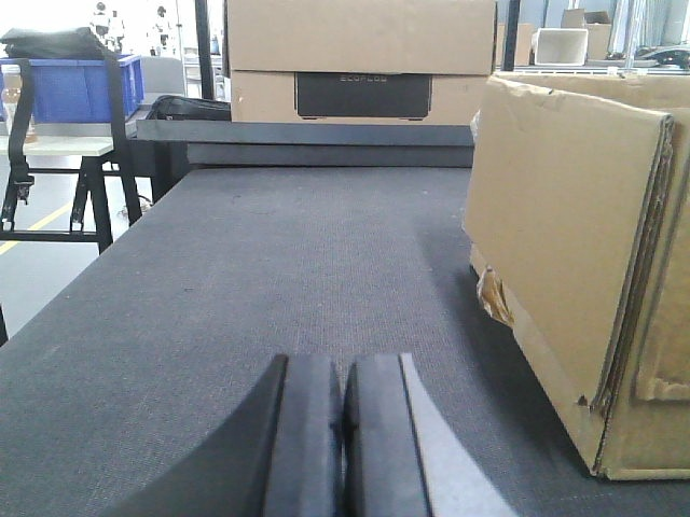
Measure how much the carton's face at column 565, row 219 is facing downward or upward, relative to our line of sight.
6° upward
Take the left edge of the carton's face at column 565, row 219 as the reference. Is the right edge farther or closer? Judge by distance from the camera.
closer
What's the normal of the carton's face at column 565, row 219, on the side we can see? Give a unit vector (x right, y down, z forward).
[-1.00, -0.03, -0.01]
